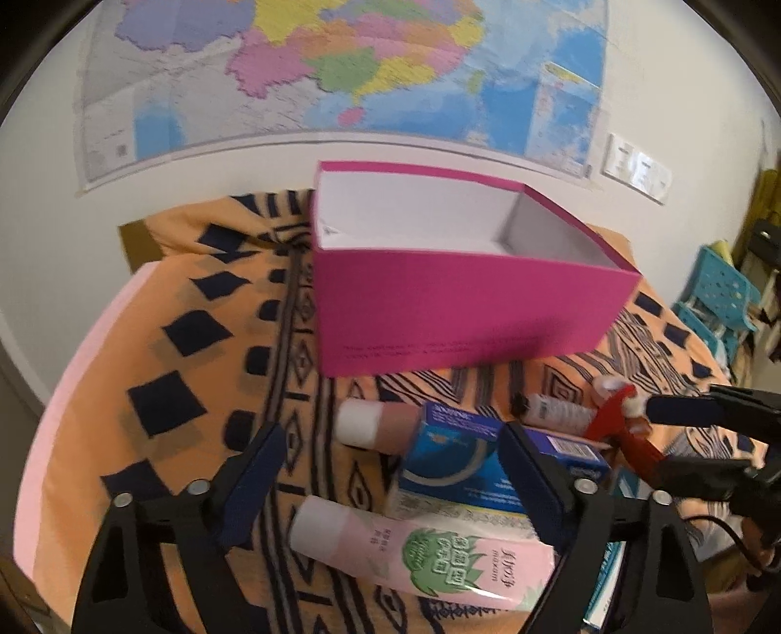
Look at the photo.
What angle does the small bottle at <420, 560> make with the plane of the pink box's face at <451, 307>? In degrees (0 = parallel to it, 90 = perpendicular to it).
26 degrees

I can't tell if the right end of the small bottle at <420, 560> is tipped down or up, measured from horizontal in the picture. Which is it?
down

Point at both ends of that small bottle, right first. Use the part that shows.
<552, 574> and <293, 520>

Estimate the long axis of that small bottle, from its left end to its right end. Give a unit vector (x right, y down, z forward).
x=0.94, y=0.34, z=-0.05

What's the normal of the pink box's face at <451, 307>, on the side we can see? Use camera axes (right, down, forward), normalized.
x=0.19, y=0.66, z=-0.73

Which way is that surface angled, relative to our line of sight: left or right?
right

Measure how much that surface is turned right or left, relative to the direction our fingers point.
13 degrees right

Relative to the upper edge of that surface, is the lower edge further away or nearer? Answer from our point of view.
further away

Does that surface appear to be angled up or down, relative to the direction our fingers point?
down

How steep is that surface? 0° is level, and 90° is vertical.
87 degrees

